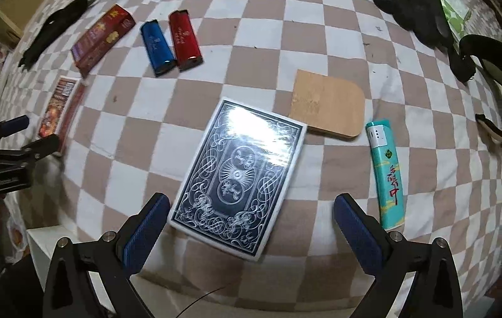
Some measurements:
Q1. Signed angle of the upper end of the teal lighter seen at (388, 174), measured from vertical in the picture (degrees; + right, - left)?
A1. -8

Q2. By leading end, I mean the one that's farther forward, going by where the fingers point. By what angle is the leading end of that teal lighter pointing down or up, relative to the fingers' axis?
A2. 59 deg up

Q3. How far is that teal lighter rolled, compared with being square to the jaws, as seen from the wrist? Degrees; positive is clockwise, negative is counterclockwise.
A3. -6

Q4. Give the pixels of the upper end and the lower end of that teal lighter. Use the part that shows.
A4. (376, 120) and (392, 230)

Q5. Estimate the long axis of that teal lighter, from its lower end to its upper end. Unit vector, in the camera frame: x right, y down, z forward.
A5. x=-0.09, y=-0.98, z=0.17

